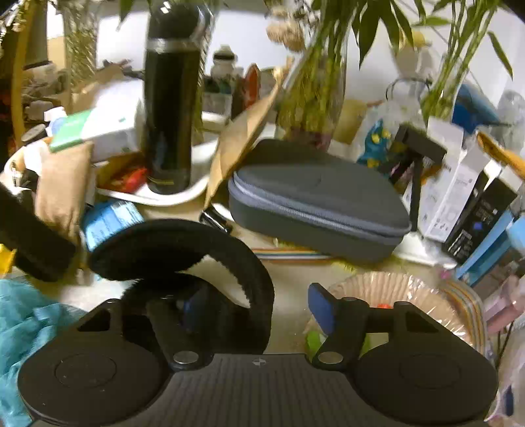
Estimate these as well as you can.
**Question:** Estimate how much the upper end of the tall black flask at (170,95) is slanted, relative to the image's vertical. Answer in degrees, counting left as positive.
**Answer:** -4

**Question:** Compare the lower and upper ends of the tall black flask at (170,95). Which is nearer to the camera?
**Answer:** Upper.

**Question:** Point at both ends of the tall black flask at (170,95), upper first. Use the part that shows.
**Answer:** (183,0) and (168,194)

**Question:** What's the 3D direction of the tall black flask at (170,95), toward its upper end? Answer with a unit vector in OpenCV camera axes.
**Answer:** (0.24, -0.69, -0.69)

